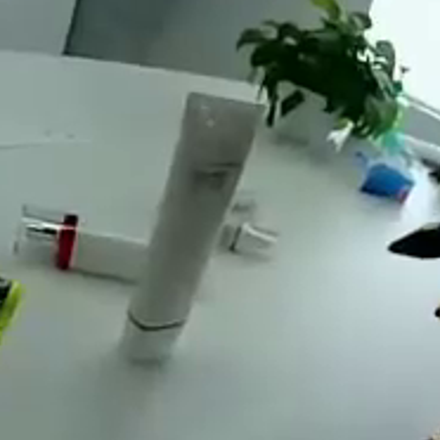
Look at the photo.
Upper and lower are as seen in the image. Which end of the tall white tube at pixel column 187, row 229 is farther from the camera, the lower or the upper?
lower
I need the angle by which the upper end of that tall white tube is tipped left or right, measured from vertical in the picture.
right by 20 deg
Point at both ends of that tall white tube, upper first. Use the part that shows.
column 233, row 96 and column 138, row 361
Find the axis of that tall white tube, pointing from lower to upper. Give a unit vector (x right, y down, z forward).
(0.33, -0.88, -0.35)
